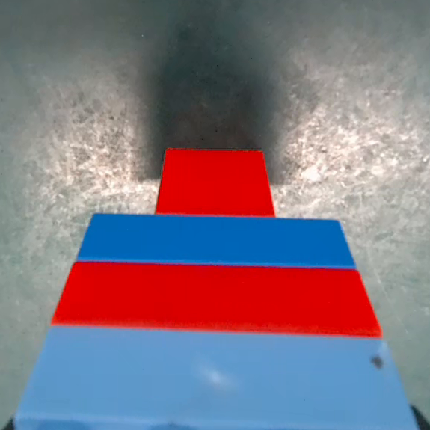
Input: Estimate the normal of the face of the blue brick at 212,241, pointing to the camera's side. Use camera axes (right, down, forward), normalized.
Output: [0.05, -0.78, -0.62]
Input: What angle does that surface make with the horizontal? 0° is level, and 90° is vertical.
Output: 82 deg.
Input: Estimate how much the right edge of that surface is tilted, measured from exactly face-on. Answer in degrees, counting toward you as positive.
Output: -4
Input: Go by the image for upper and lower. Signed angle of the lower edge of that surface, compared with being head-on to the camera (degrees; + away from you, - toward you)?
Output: -49
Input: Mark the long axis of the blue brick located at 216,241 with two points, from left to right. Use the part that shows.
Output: 79,238 and 355,243
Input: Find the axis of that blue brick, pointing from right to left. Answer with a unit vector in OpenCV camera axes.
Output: [-1.00, -0.02, -0.06]
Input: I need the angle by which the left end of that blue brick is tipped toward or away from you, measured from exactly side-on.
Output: Toward me by 4 deg.
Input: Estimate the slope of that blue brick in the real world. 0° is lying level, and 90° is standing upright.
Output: 3 deg.
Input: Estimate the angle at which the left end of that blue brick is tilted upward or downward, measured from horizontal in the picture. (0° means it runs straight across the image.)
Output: Upward by 1 deg.
